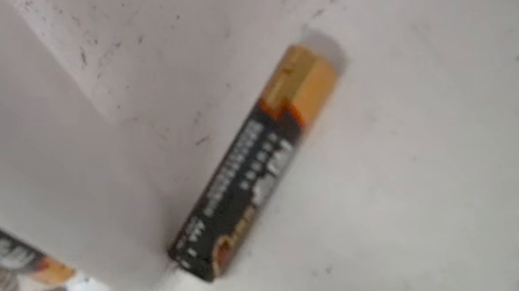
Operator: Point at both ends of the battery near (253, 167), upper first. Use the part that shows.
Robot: (320, 55) and (190, 274)
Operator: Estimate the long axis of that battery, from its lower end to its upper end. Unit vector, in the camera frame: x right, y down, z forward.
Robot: [0.52, -0.84, 0.13]
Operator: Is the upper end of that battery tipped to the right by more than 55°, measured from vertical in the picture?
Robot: No
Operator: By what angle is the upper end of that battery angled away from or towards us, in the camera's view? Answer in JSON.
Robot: {"direction": "away", "degrees": 6}
